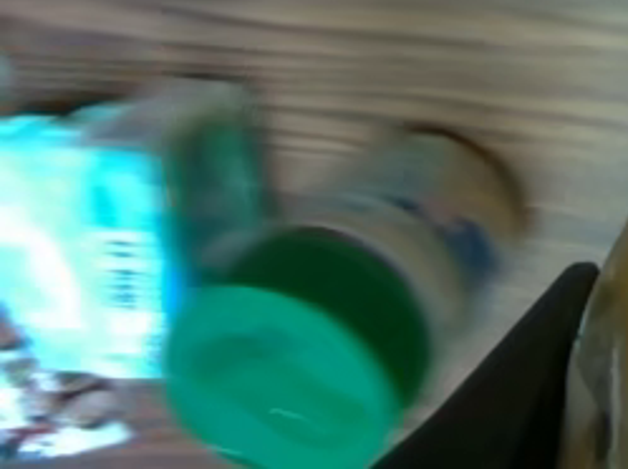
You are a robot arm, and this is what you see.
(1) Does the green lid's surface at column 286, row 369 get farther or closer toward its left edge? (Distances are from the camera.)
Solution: Farther.
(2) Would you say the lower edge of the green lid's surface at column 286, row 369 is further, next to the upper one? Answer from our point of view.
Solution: Yes.
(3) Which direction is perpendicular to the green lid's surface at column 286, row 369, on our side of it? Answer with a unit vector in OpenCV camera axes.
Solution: (-0.55, 0.50, -0.67)
